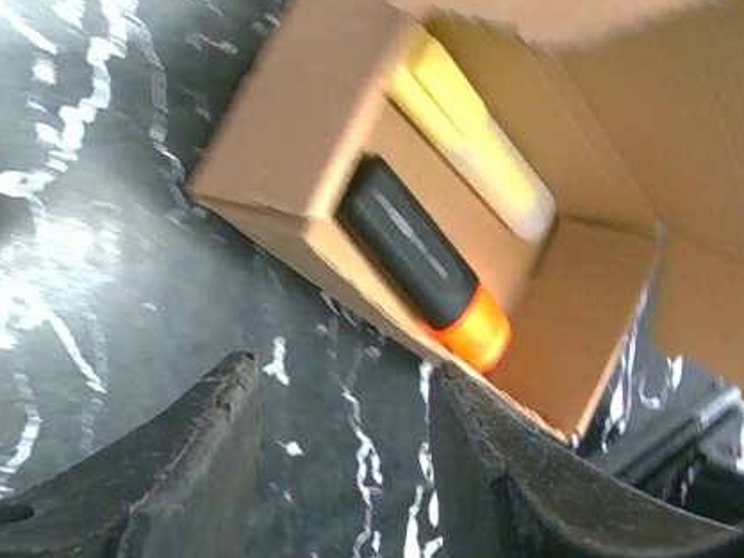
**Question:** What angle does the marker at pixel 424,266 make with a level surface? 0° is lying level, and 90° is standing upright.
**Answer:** 6°.

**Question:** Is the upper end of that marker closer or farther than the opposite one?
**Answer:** Closer.

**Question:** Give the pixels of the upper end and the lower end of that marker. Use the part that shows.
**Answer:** 346,174 and 503,359

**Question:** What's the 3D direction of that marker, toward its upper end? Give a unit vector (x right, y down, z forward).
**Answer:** x=-0.54, y=-0.58, z=-0.60

